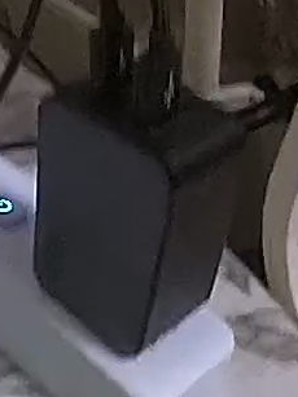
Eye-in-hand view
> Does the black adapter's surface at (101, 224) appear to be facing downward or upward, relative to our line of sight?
downward
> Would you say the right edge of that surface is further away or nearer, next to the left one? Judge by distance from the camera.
nearer
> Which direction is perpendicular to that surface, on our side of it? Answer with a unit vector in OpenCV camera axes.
x=-0.56, y=0.39, z=-0.73
